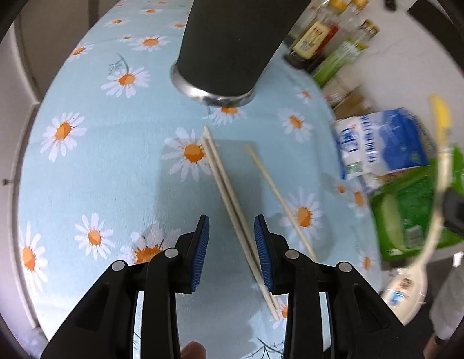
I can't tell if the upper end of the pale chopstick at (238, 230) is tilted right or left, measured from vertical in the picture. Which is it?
Left
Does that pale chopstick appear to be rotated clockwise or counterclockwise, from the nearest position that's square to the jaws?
Counterclockwise
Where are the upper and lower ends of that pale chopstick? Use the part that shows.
(202, 136) and (276, 320)
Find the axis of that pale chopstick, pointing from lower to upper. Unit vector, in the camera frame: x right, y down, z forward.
x=-0.37, y=-0.90, z=0.22
